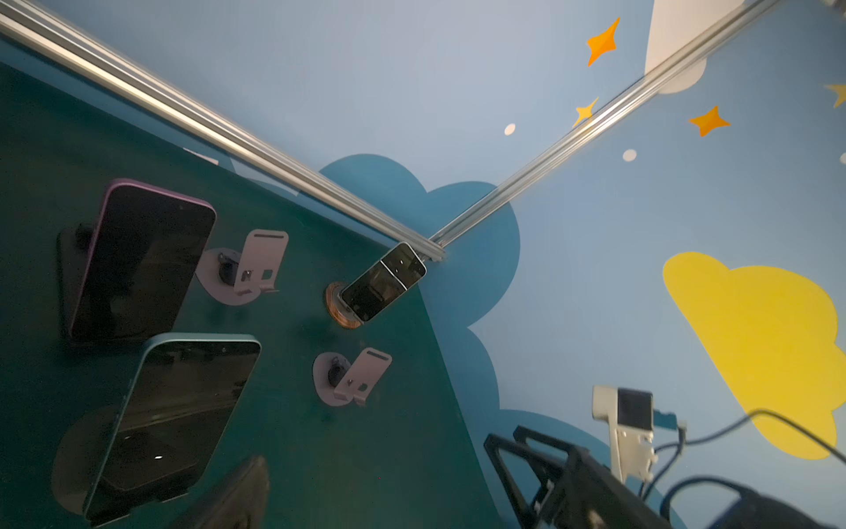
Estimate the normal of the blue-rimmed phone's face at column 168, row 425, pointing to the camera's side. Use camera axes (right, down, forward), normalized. x=0.68, y=0.47, z=-0.56
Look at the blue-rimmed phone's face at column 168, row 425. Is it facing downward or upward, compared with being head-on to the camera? Down
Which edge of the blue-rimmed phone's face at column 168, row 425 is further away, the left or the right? Right
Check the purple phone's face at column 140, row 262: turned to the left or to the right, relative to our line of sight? Right
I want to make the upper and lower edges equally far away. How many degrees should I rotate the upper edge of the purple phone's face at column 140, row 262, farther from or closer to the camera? Turn it 36 degrees farther from the camera
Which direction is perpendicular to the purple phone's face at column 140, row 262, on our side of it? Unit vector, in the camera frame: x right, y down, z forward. x=0.63, y=0.59, z=-0.50
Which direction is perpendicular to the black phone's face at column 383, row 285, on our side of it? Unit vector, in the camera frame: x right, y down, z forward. x=0.18, y=0.33, z=-0.93
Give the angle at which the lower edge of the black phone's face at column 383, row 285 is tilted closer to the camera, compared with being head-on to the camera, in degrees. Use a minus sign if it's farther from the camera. -23
